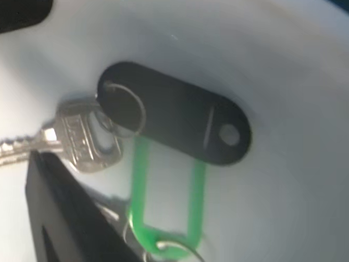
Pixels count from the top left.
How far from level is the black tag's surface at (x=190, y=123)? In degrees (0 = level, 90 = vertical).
2 degrees

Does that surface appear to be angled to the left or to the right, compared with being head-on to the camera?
to the right

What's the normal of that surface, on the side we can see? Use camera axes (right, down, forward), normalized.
[0.26, 0.20, -0.95]

